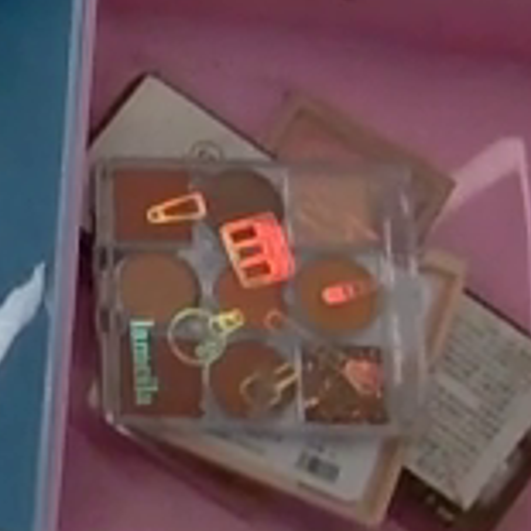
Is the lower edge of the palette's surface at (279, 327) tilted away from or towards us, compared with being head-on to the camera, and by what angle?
8° towards
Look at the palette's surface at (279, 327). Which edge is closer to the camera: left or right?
left
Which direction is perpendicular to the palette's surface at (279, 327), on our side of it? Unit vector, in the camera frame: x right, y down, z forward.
(0.39, -0.16, -0.91)
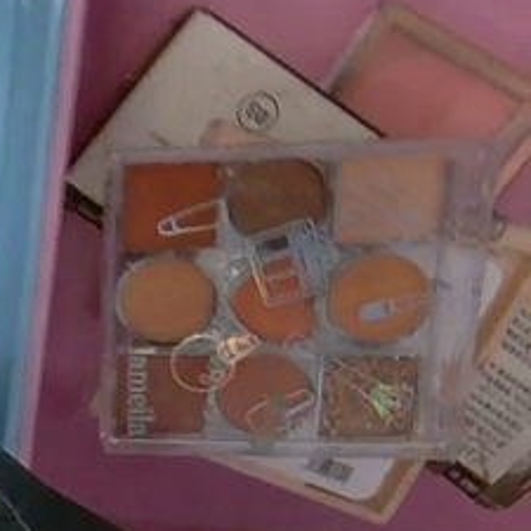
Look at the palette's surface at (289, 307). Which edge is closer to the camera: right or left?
left
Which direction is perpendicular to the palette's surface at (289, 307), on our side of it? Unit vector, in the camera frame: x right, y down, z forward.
(0.25, 0.21, -0.94)
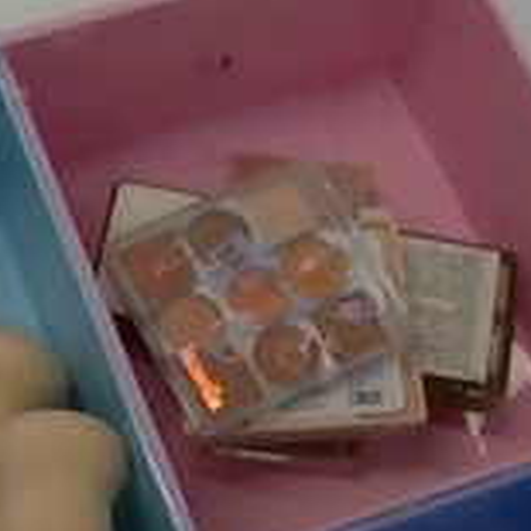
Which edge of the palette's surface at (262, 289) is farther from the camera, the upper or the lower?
upper
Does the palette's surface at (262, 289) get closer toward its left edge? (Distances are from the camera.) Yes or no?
yes
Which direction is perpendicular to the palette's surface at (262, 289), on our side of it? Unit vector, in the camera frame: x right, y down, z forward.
(0.14, -0.45, -0.88)
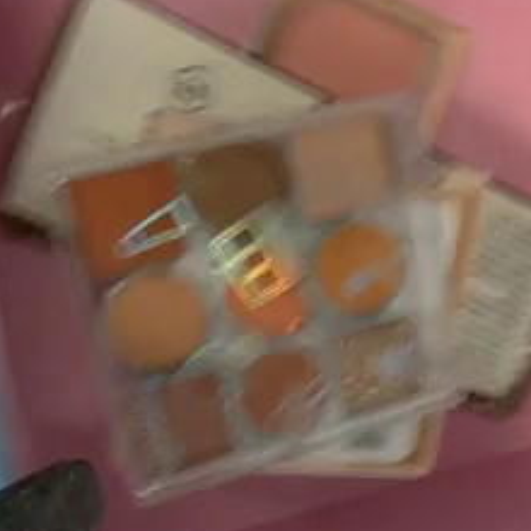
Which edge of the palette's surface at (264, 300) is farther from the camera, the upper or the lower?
lower
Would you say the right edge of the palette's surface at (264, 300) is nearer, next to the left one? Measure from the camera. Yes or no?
no
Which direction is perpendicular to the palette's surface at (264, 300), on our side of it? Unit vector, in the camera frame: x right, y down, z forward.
(0.27, 0.21, -0.94)
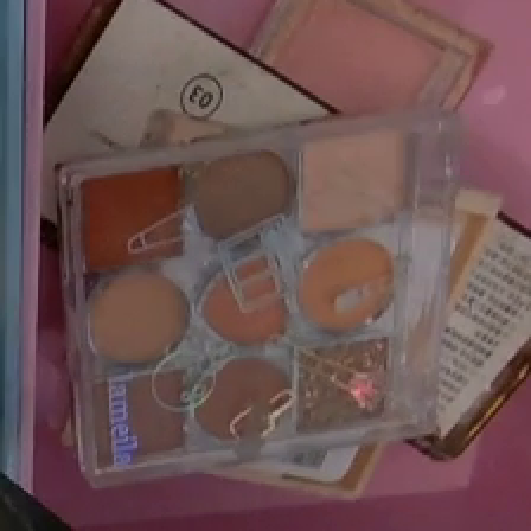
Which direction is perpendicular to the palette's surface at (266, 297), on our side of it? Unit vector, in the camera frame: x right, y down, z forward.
(0.43, 0.28, -0.86)
